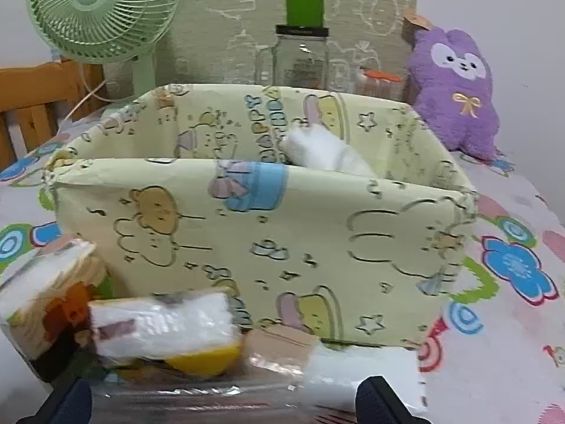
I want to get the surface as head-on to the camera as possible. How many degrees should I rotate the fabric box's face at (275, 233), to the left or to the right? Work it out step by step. Normal (right, down, forward): (-0.08, 0.52, -0.85)
Result: turn it to the right by 7 degrees
